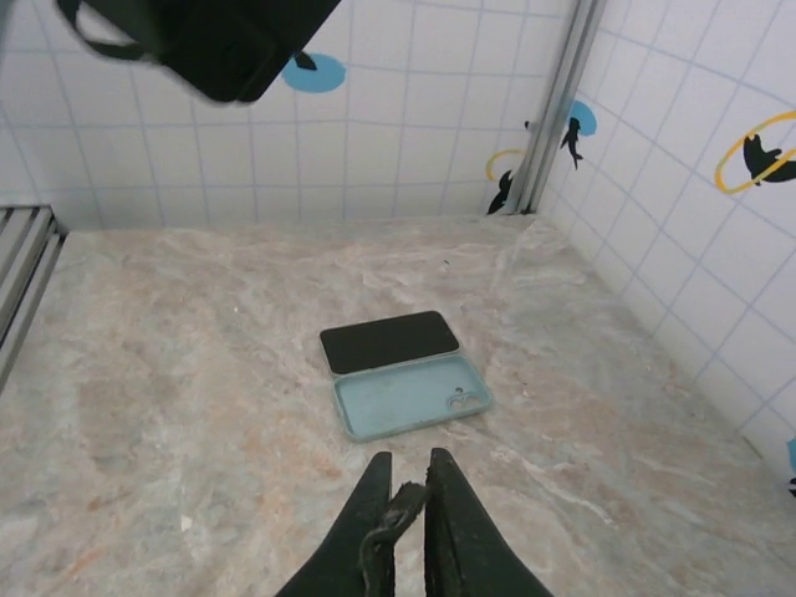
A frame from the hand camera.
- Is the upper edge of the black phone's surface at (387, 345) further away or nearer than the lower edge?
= Further away.
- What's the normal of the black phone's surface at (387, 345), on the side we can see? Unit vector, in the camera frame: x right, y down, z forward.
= [0.10, -0.77, -0.64]
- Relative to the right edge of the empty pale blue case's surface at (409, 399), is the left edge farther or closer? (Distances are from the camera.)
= Closer.
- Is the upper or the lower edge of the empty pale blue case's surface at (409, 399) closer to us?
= Lower.
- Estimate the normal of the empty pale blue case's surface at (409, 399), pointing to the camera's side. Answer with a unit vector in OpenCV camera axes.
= [0.12, -0.76, -0.65]
